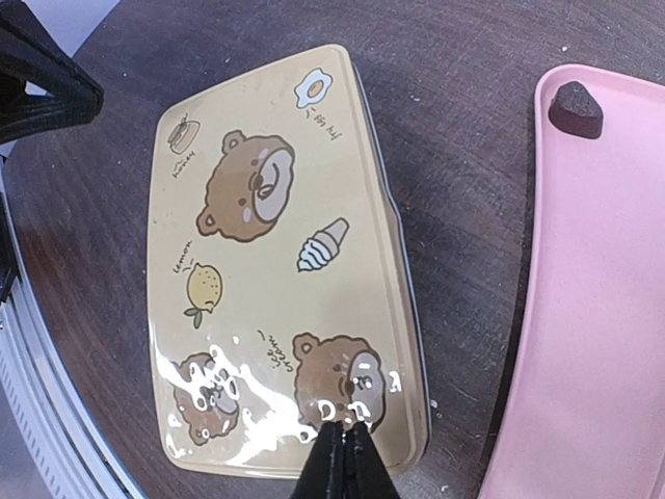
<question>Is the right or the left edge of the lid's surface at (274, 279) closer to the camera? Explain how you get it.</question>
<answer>Normal (right, down, forward): [-0.31, -0.24, -0.92]
Result: the right edge</answer>
